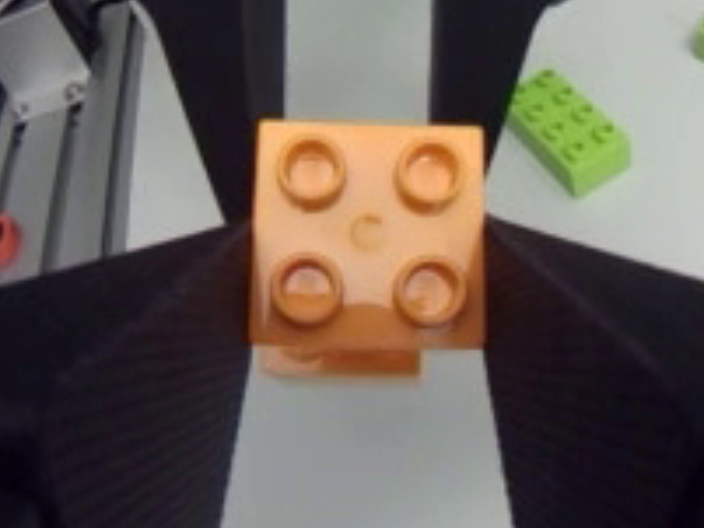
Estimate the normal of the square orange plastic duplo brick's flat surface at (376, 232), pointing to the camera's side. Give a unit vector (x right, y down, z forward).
x=-0.01, y=-0.06, z=-1.00
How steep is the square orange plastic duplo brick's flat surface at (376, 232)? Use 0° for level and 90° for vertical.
37 degrees
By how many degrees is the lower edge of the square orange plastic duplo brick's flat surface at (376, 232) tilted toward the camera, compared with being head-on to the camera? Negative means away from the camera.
6
